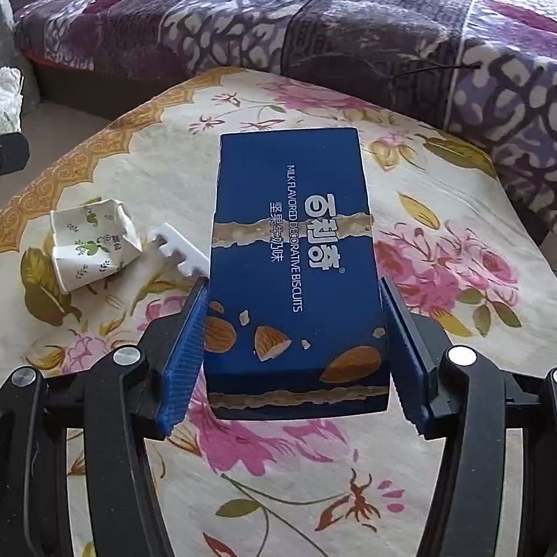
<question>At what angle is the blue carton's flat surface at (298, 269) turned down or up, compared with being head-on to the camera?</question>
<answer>up by 20 degrees</answer>
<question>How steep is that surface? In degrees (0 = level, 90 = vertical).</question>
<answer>13 degrees</answer>
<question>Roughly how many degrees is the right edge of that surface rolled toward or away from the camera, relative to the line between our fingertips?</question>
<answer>toward the camera by 3 degrees</answer>
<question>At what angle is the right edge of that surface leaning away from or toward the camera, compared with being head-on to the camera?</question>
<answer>toward the camera by 3 degrees</answer>
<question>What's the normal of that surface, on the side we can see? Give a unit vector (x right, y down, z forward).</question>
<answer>[-0.09, -0.32, -0.94]</answer>
